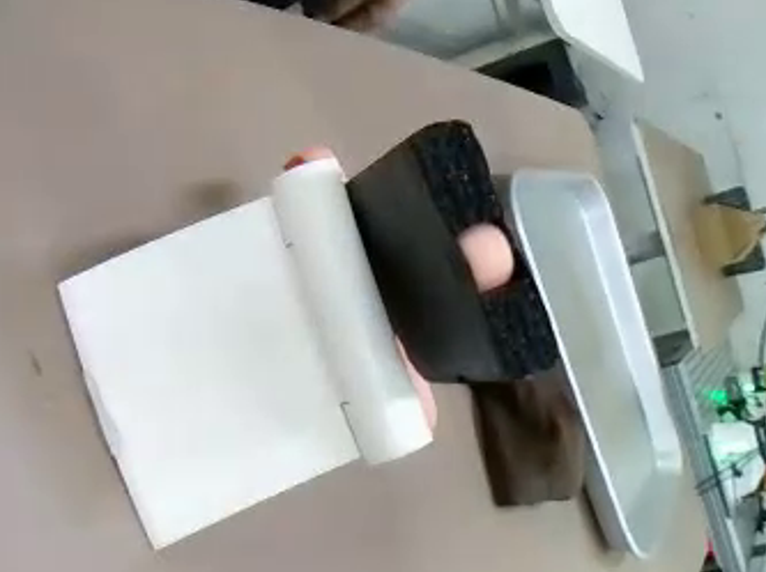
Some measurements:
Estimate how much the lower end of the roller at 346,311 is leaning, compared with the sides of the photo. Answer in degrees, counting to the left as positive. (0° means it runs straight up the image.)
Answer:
-18
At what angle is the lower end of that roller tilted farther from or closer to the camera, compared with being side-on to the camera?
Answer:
closer to the camera by 1 degree
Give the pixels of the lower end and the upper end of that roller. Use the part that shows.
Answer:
396,457 and 302,164
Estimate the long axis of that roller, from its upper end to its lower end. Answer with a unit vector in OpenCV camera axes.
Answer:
x=0.31, y=0.95, z=-0.04
